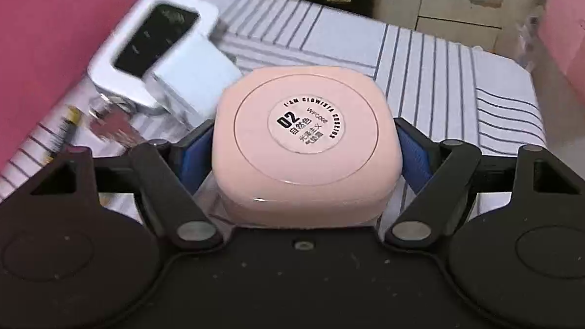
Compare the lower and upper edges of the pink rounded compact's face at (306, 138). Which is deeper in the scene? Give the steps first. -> Normal (right, down, forward): x=-0.01, y=-0.47, z=-0.88
Result: The upper edge.
